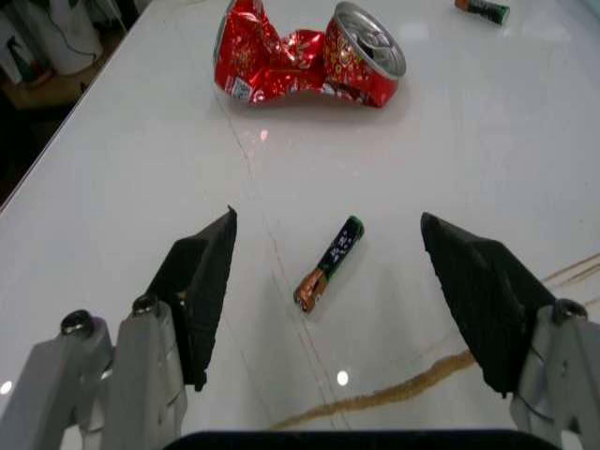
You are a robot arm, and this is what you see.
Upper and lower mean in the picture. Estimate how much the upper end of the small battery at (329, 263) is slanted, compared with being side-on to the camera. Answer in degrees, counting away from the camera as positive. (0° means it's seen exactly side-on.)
24
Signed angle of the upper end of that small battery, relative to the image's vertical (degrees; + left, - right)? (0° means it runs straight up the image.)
-35
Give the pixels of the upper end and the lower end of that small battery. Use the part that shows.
(360, 220) and (298, 306)
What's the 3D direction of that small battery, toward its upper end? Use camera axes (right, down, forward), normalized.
[0.67, -0.63, 0.40]
